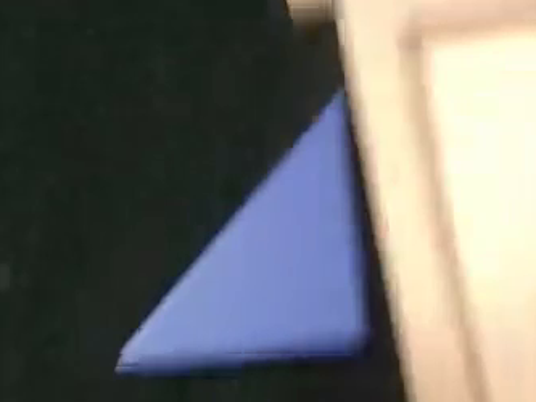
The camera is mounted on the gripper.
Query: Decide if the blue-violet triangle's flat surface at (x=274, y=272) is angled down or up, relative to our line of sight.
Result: up
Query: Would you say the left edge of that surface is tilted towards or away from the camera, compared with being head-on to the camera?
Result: away
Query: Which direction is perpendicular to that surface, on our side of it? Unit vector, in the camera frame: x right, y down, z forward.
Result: [-0.16, -0.28, -0.95]
